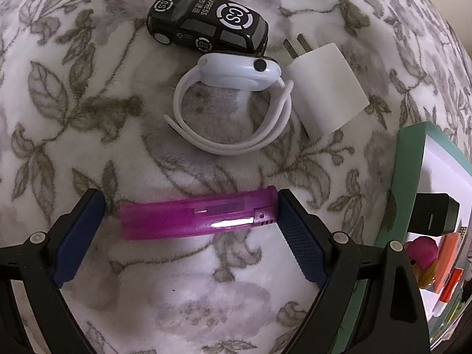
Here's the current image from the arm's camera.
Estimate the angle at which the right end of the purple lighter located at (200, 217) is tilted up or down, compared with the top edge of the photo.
Up by 7 deg
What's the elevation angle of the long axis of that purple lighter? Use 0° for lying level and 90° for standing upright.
0 deg
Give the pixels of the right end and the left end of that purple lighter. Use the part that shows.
(279, 203) and (120, 223)
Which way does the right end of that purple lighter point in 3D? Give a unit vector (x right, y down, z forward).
x=0.97, y=-0.15, z=0.19
